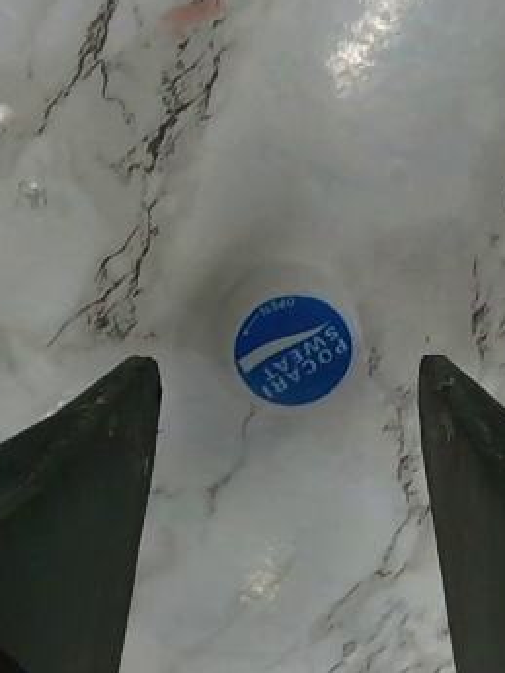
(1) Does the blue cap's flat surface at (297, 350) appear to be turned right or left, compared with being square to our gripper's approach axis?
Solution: right
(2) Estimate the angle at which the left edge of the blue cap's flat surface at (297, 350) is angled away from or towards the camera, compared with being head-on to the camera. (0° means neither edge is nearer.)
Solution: towards by 6 deg
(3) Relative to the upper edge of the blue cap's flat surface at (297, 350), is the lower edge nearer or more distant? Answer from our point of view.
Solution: more distant
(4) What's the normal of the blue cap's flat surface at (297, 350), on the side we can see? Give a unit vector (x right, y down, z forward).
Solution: x=0.05, y=0.37, z=-0.93
